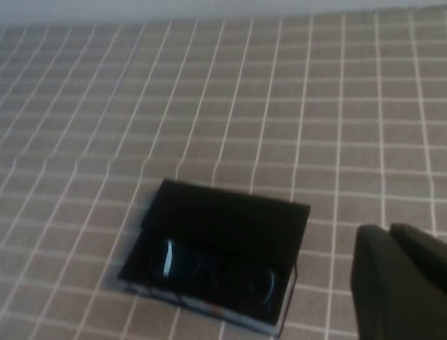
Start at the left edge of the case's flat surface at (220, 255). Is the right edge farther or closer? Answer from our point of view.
Closer

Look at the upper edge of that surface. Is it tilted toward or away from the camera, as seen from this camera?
Away

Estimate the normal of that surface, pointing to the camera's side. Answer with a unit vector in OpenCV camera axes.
[-0.18, -0.59, -0.79]

